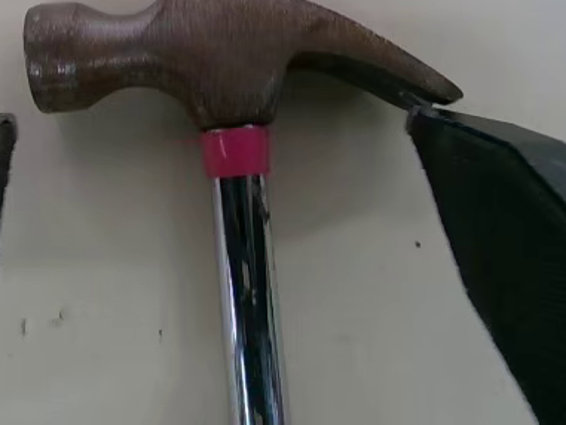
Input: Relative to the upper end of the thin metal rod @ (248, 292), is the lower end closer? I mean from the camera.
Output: nope
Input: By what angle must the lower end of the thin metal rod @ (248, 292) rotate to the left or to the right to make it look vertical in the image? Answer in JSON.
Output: {"turn": "left", "degrees": 4}
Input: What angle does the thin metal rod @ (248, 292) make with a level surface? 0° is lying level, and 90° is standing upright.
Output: 5°
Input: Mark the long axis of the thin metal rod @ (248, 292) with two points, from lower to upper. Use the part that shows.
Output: (258, 424) and (240, 176)
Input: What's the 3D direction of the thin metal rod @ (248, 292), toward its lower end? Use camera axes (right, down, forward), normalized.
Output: [0.06, 0.99, 0.11]
